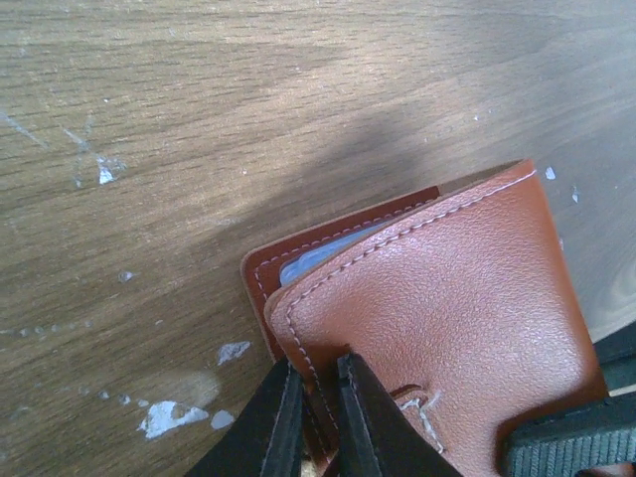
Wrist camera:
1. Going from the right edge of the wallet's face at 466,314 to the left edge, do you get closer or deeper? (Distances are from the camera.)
Closer
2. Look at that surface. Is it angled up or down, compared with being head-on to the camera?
Down
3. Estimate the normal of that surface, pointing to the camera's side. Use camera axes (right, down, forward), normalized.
x=0.20, y=0.12, z=-0.97
